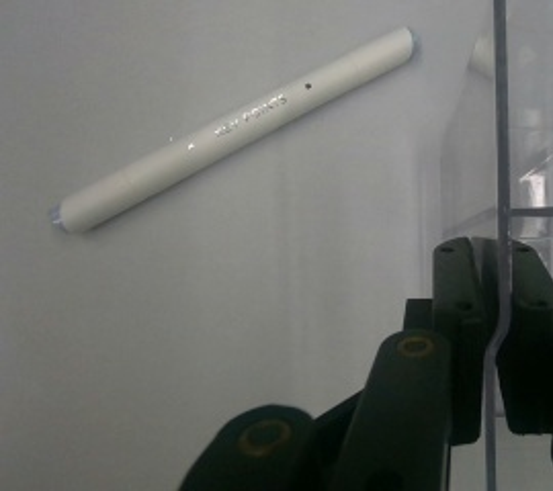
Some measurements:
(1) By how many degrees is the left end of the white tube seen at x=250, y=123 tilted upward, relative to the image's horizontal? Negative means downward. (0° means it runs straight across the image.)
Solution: -28
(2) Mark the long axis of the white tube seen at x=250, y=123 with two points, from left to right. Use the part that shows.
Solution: x=57, y=225 and x=414, y=38
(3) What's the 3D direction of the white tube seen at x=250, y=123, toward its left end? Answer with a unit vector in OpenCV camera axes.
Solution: x=-0.85, y=0.52, z=0.13
